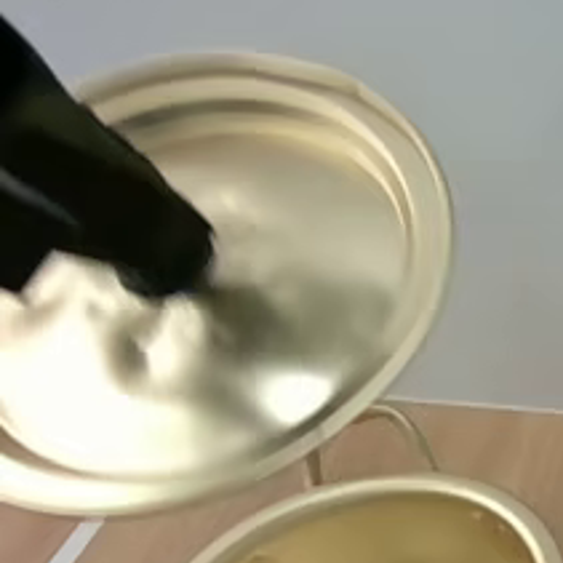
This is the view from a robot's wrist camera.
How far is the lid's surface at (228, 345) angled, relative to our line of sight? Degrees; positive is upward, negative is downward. 30
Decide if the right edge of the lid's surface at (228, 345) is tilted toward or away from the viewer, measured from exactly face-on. toward
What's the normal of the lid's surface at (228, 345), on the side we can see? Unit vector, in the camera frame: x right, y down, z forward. (-0.27, -0.53, -0.80)
